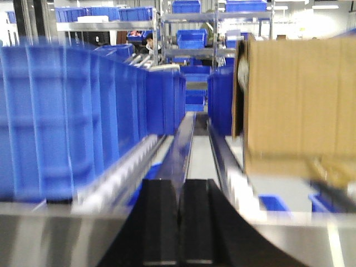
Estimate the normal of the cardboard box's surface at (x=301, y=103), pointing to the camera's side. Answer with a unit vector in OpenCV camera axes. x=-0.06, y=0.14, z=-0.99
